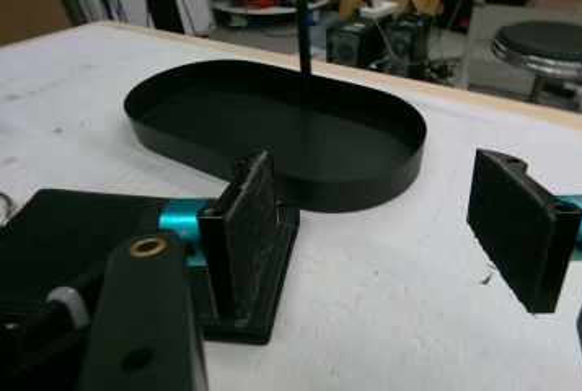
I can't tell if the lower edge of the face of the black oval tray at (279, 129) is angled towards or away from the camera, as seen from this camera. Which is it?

Towards

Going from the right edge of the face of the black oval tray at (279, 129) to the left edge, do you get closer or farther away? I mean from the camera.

Farther away

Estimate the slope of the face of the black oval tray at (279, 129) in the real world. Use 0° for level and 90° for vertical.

1 deg

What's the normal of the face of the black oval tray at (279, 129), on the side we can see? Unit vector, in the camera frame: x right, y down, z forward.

[-0.10, -0.74, -0.66]

